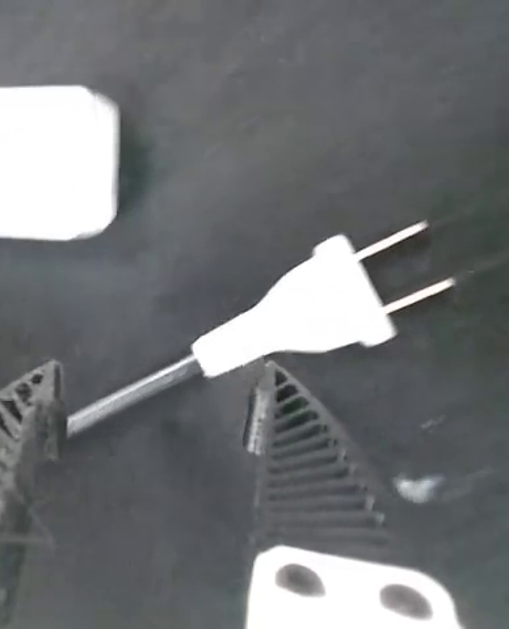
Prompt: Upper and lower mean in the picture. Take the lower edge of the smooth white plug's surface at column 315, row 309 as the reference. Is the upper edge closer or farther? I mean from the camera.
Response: closer

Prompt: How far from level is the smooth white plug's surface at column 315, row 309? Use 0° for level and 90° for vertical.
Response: 8 degrees

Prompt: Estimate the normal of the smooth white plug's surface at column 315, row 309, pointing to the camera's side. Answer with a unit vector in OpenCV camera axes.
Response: (-0.19, 0.22, -0.96)

